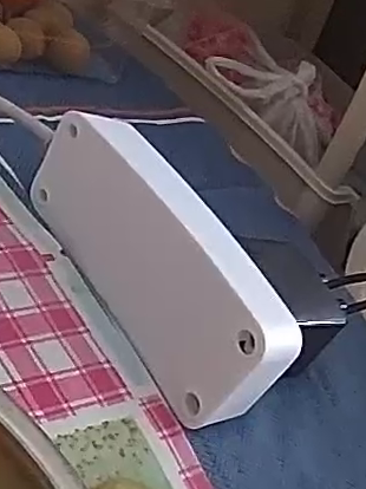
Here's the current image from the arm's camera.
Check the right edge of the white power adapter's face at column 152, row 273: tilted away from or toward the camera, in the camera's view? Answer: Toward
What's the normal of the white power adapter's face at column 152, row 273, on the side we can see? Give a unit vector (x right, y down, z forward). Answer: (-0.58, -0.01, -0.81)
